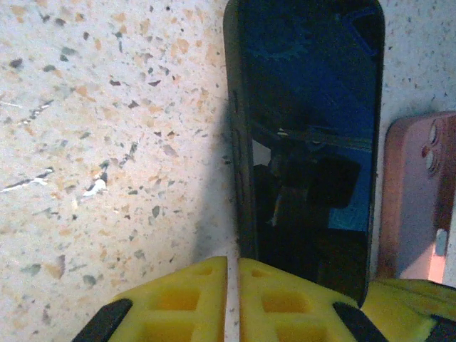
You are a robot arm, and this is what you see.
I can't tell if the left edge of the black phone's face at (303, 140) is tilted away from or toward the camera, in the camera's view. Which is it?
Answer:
toward
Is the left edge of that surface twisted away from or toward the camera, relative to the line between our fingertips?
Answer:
toward
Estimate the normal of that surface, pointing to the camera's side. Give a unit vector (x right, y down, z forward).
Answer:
[0.48, 0.17, -0.86]
